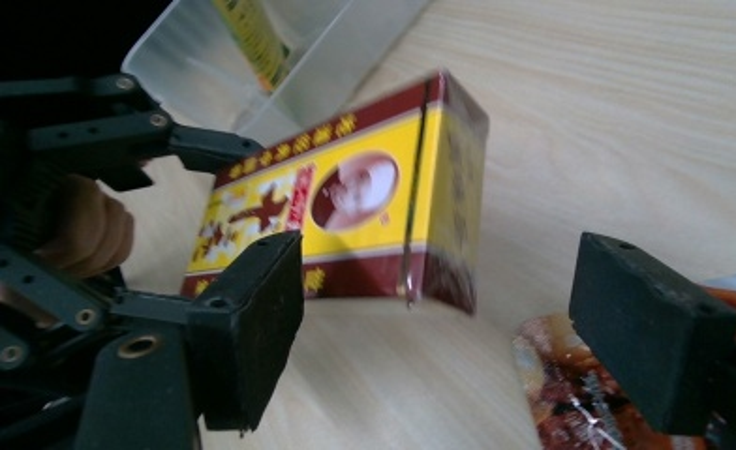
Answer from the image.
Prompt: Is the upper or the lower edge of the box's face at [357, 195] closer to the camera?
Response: Lower.

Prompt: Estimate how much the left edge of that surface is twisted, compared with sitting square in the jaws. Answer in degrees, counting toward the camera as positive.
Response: -39

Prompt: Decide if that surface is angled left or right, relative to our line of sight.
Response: Left.

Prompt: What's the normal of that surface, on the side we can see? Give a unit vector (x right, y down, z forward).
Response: (-0.67, -0.33, -0.67)

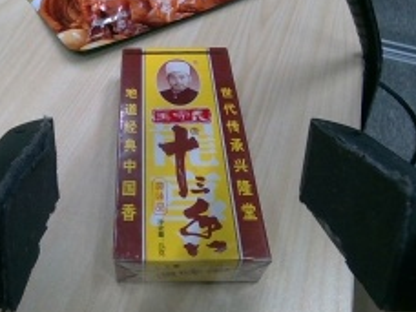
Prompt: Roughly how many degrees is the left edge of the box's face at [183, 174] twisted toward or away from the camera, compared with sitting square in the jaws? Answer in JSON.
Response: {"direction": "none", "degrees": 0}

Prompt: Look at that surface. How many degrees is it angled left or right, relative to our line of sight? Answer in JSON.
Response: {"direction": "right", "degrees": 6}

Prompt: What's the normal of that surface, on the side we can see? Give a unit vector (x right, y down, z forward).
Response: (0.13, -0.57, -0.81)

